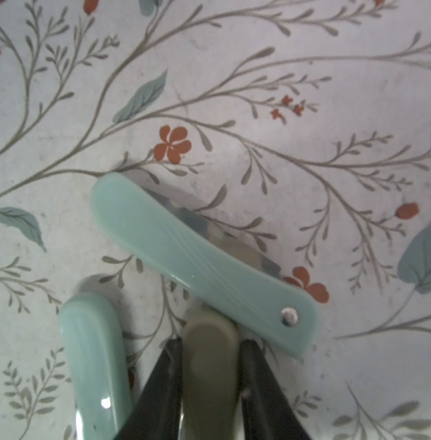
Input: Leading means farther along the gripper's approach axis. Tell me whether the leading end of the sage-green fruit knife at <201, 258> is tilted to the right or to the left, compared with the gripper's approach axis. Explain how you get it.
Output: Ends: left <94, 186>; right <314, 334>
Axis, right to left (right, down, forward): (-0.85, -0.51, 0.09)
Fingers: (-0.01, -0.46, 0.89)
Result: To the left
